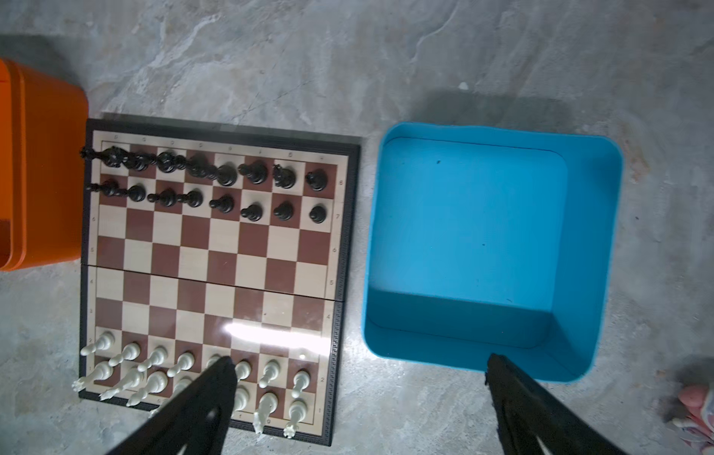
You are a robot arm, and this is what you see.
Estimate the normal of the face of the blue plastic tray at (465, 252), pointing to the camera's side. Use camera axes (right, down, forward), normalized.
(-0.09, 0.06, -0.99)
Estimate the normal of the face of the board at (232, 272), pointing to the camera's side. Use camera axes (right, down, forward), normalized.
(-0.09, 0.06, -0.99)
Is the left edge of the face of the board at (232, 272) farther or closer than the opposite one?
farther
